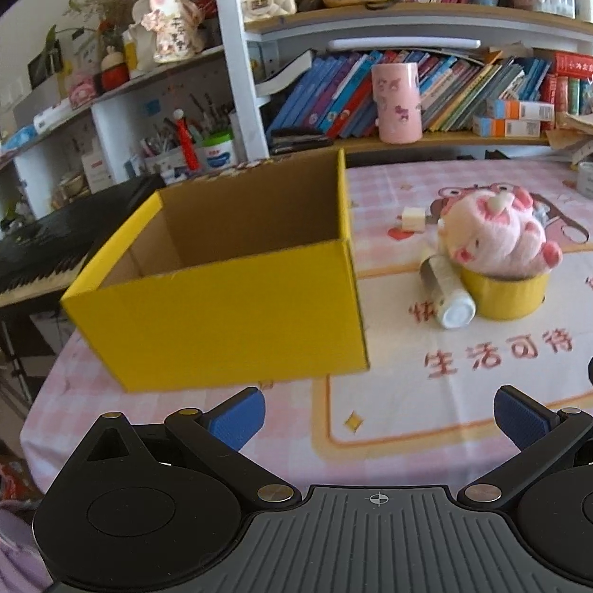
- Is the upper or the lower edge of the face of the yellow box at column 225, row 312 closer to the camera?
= Upper.
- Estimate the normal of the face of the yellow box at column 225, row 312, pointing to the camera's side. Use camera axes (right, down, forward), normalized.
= [-0.06, 0.63, -0.77]
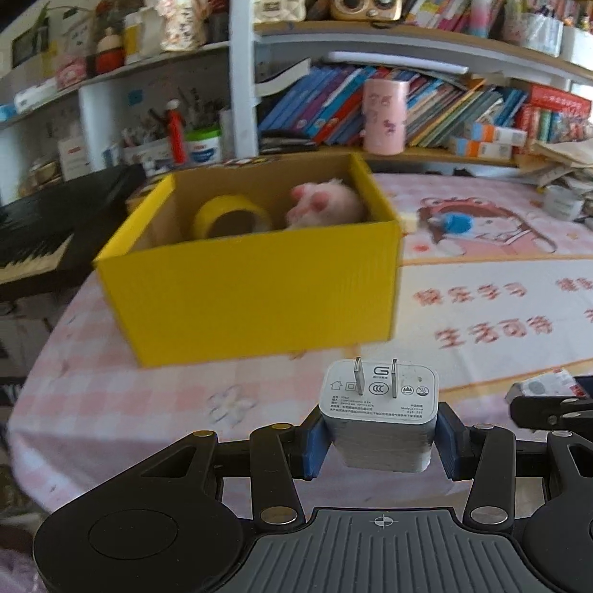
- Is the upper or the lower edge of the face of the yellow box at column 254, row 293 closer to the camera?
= Upper.
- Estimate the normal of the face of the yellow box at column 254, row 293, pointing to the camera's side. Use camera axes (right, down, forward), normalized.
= [0.05, 0.60, -0.80]
